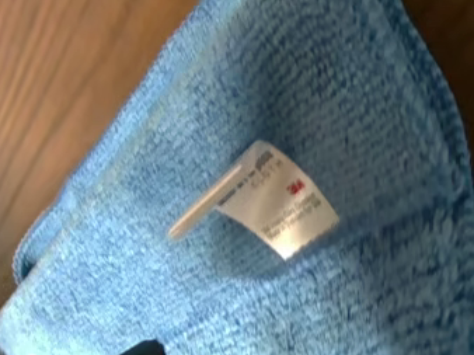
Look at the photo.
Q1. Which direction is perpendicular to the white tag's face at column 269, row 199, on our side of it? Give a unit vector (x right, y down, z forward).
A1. (-0.63, 0.21, -0.75)

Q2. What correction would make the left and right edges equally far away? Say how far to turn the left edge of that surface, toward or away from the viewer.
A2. turn it toward the viewer by 36 deg

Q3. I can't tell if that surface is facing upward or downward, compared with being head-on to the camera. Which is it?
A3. downward

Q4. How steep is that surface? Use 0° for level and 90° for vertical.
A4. 6 deg

